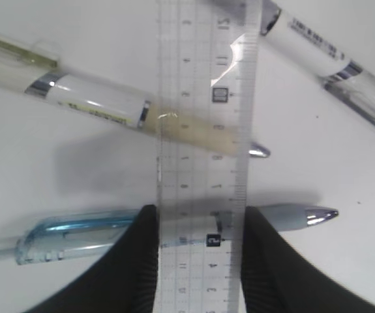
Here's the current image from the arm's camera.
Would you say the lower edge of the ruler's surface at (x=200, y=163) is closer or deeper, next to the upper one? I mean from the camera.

Deeper.

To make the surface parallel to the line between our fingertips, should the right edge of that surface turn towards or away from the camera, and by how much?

Turn it away from the camera by 2 degrees.

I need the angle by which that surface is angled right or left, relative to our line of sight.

Left by 1 degree.

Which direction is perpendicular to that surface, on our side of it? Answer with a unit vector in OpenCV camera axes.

(-0.06, 0.27, -0.96)

